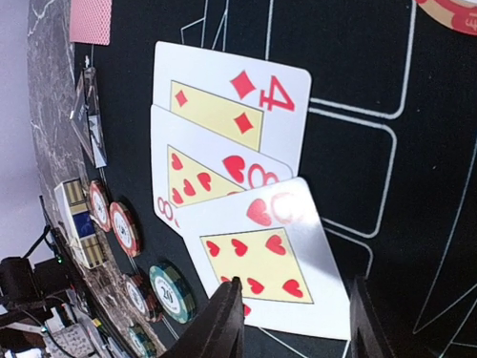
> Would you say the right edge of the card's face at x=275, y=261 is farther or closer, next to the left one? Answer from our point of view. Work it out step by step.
Normal (right, down, forward): x=-0.72, y=0.27, z=-0.64
Result: closer
